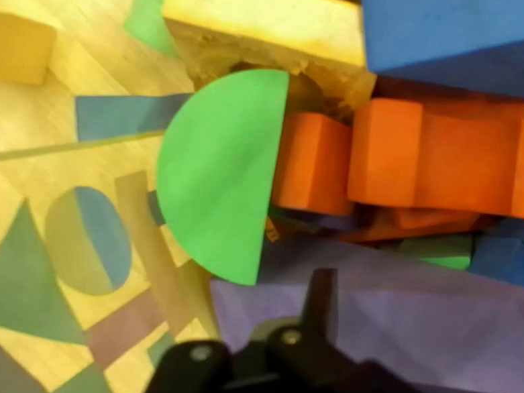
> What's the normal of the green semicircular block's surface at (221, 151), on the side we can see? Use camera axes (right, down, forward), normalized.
x=-0.21, y=-0.05, z=-0.98
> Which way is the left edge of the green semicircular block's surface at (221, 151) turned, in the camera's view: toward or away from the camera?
Away from the camera.
